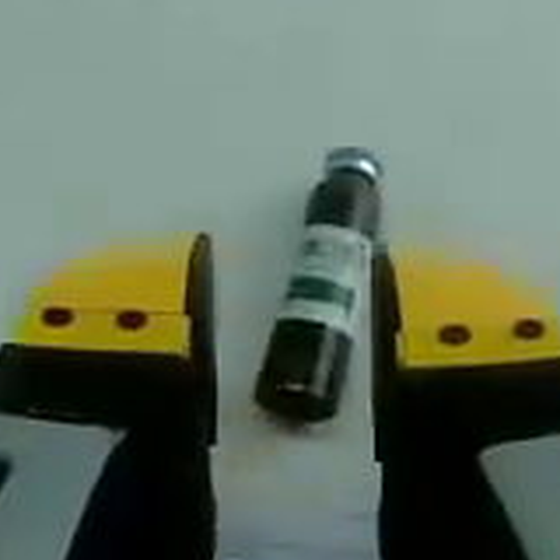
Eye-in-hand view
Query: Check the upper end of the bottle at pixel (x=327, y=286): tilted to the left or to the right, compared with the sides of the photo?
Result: right
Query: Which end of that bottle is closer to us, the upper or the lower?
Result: lower
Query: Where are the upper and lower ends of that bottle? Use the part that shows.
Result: (x=360, y=149) and (x=292, y=421)
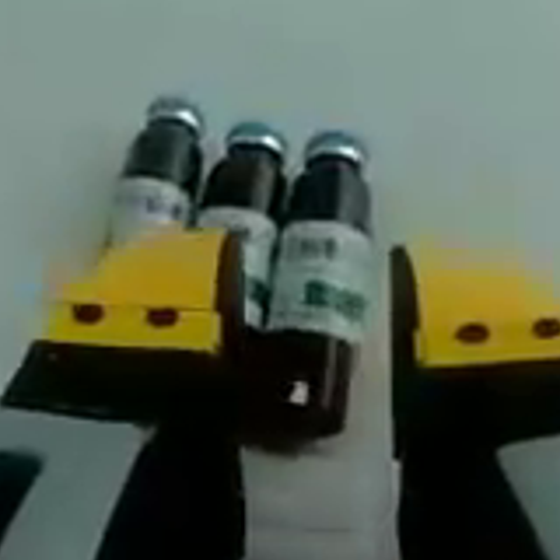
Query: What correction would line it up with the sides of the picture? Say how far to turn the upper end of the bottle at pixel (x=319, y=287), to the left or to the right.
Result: turn it 7 degrees left
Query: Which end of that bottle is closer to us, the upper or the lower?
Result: lower
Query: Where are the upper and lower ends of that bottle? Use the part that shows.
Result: (x=338, y=133) and (x=299, y=438)
